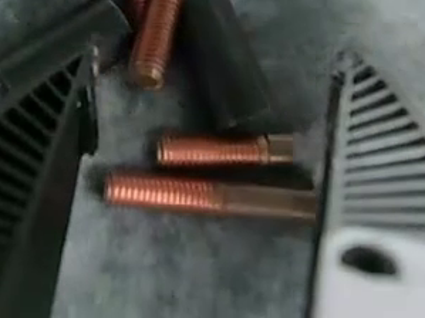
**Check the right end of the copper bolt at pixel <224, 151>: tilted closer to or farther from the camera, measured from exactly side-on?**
farther from the camera

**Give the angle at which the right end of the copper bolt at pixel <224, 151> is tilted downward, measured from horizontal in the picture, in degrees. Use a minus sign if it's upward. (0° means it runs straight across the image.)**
0

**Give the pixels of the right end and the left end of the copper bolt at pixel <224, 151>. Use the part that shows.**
<294, 151> and <156, 151>

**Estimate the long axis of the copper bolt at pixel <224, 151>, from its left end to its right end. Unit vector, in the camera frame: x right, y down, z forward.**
[0.95, -0.02, 0.31]

